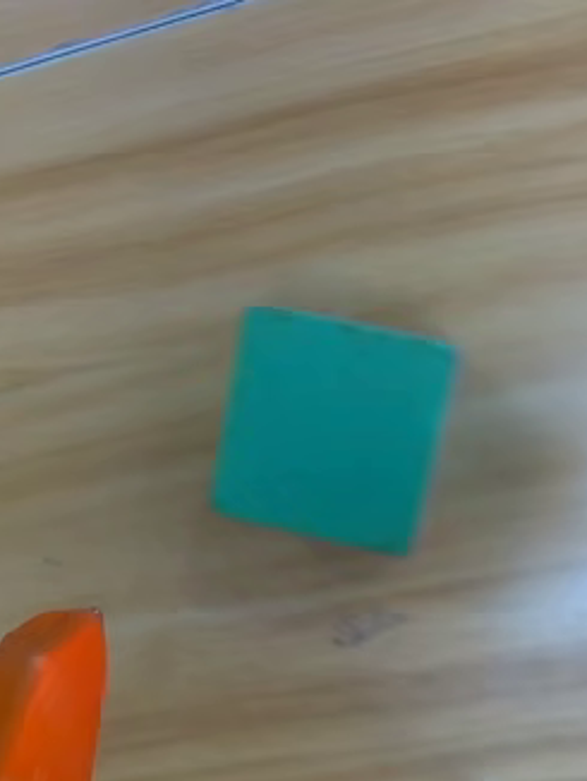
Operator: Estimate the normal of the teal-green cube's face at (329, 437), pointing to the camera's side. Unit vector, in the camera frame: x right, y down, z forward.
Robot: [-0.14, 0.06, -0.99]
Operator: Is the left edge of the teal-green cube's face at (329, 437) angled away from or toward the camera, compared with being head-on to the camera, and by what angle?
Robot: 6° away.
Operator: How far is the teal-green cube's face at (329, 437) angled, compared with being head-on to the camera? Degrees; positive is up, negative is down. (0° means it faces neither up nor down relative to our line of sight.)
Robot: -6
